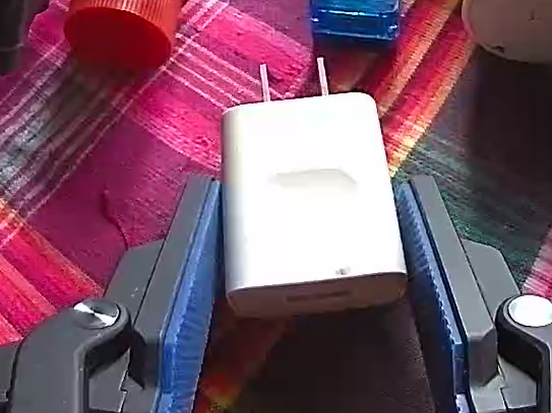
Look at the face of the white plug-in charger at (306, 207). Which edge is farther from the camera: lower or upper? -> the upper edge
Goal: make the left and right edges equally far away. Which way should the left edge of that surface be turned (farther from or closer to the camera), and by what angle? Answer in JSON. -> {"turn": "closer", "degrees": 4}
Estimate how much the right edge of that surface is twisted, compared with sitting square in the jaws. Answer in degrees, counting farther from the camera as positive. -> -4
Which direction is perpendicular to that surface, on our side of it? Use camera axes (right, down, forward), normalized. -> x=-0.10, y=-0.46, z=-0.88
